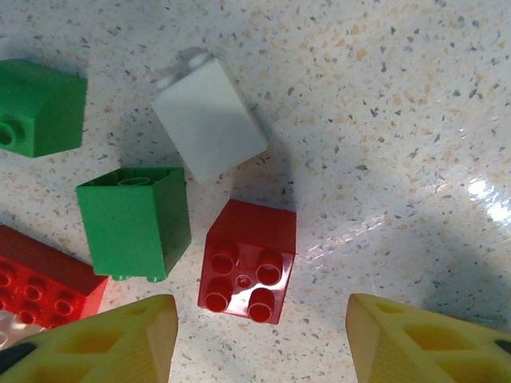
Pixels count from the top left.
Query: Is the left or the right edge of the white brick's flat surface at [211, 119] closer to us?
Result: the right edge
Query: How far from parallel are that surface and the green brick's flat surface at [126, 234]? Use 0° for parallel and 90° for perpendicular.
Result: 2°
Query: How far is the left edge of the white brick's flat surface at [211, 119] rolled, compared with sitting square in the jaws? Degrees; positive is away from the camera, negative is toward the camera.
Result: 8
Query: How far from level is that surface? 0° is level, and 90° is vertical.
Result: 1°
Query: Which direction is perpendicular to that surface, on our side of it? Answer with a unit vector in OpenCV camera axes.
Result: (-0.15, 0.30, -0.94)
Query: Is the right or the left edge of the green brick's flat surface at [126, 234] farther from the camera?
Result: the left edge
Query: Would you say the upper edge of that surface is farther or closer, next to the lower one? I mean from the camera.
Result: closer
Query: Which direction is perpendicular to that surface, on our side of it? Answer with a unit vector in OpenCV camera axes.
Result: (-0.11, 0.28, -0.95)
